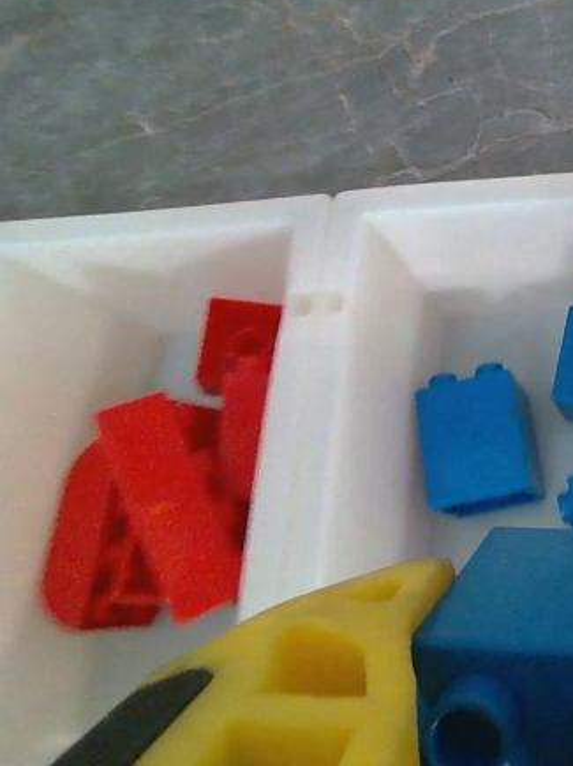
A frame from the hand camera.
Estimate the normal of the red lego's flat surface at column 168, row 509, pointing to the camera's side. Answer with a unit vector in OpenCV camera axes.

(0.09, -0.31, -0.94)

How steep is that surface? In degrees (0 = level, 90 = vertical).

35°

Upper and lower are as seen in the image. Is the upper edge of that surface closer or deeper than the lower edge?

Deeper

